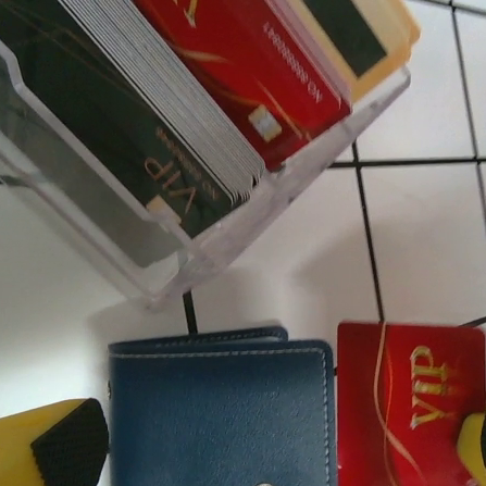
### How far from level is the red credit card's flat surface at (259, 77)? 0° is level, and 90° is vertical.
61 degrees

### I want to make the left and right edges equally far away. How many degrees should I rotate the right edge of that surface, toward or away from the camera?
turn it away from the camera by 20 degrees

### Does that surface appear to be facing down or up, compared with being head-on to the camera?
down

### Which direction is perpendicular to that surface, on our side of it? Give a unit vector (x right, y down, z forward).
[-0.36, 0.55, -0.76]

